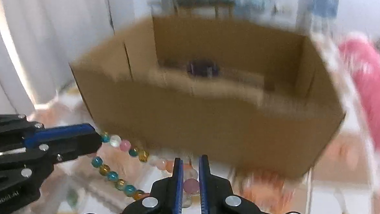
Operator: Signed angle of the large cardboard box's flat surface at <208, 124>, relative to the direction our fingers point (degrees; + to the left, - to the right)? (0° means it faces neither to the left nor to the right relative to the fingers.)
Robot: 23
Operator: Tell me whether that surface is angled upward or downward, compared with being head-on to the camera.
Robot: Downward.
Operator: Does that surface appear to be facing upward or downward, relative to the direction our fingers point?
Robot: Downward.
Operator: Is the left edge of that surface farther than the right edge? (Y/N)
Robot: Y
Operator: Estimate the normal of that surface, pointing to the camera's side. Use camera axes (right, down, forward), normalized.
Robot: x=-0.33, y=0.64, z=-0.69
